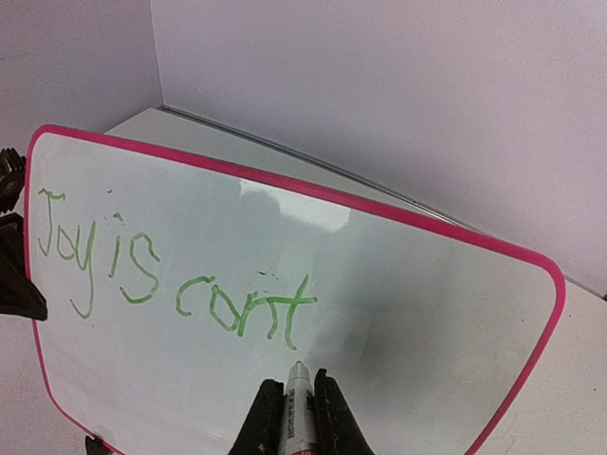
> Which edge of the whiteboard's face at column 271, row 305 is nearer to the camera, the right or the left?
Right
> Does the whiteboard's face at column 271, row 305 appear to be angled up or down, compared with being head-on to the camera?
Down
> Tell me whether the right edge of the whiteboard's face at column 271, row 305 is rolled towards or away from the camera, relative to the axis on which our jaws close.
Towards
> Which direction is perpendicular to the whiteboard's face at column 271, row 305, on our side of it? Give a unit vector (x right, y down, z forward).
x=-0.20, y=0.15, z=-0.97
